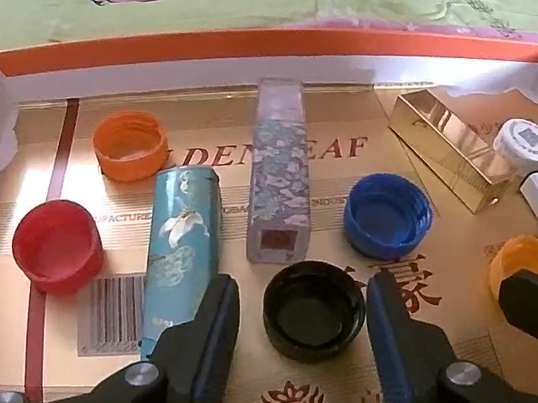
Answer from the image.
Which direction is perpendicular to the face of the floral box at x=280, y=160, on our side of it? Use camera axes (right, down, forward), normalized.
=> (0.06, -0.66, -0.75)
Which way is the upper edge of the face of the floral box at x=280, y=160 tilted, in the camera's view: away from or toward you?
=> Away.
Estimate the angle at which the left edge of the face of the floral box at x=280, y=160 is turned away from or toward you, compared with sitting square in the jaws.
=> Toward by 6°.
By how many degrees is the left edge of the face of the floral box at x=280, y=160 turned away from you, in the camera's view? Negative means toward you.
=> -7
